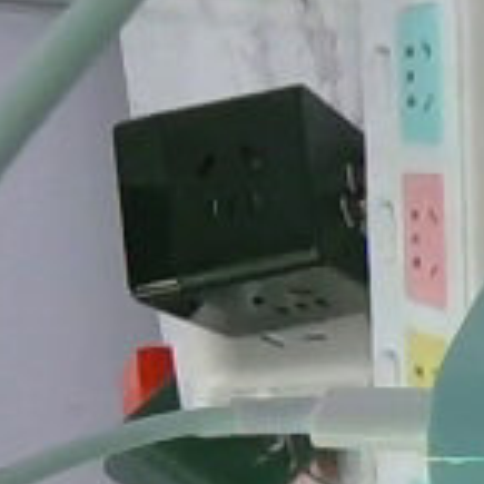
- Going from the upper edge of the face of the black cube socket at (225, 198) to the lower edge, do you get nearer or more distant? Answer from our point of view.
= nearer
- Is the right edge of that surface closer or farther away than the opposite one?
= closer
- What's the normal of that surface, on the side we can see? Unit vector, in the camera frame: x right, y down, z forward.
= x=-0.44, y=-0.27, z=-0.86
